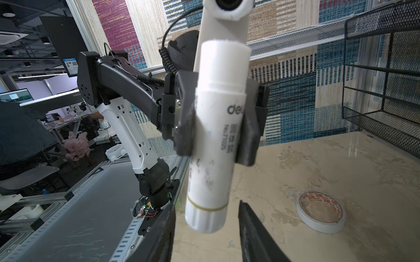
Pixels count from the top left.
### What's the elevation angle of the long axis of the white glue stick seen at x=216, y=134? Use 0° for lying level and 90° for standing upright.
68°

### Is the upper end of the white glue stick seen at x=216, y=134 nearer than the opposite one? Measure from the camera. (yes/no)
yes

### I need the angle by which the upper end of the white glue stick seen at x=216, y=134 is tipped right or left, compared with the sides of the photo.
right by 8°

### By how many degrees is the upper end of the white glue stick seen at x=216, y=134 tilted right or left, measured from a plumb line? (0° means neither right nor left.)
right by 21°

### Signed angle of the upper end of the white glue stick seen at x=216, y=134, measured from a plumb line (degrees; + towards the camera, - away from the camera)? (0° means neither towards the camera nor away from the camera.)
-8

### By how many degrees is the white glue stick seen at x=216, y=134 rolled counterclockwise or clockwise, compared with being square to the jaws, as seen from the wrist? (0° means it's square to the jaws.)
clockwise by 8°

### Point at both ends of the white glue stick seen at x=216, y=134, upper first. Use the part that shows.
x=229, y=40 and x=202, y=232

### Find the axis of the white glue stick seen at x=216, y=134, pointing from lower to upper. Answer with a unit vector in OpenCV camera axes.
[0.13, -0.96, -0.24]

